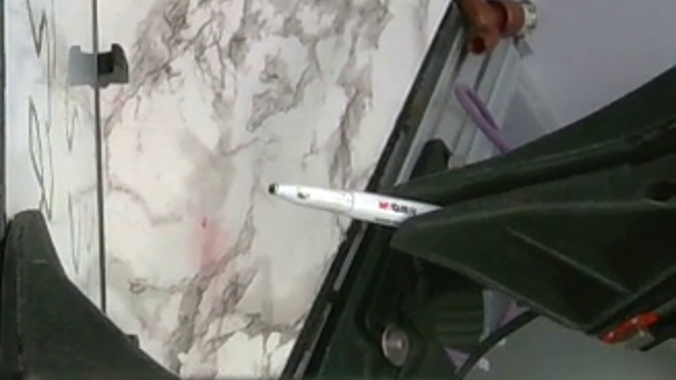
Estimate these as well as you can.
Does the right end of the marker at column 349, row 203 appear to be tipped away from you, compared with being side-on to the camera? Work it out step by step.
Ends: right column 436, row 217; left column 269, row 190
Axis, left to right (right, down, forward): [0.89, 0.14, 0.43]
Result: Yes

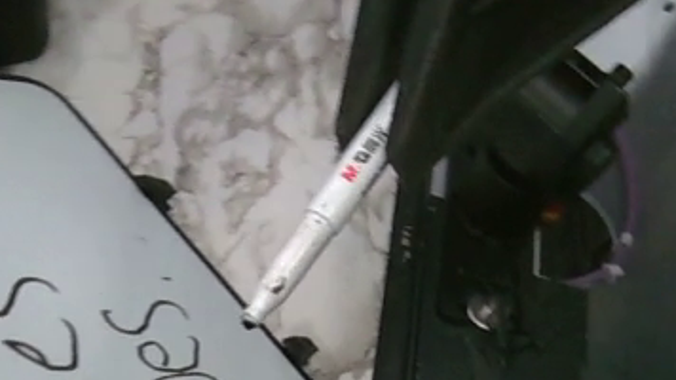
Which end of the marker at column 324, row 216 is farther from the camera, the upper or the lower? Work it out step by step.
Ends: upper column 407, row 93; lower column 249, row 328
Axis, lower to upper (right, down, forward): [0.54, -0.77, 0.34]
Result: Upper

